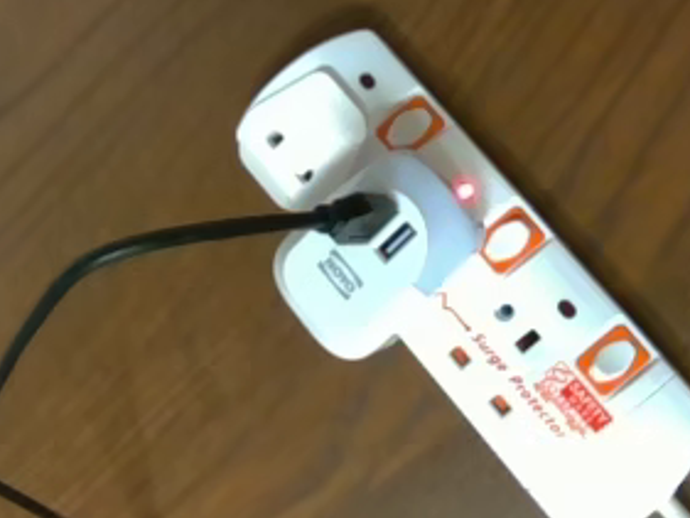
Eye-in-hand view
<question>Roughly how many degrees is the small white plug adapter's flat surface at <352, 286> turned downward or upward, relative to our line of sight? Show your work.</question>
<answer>Normal (right, down, forward): x=-0.39, y=0.05, z=-0.92
Result: 5° down.</answer>
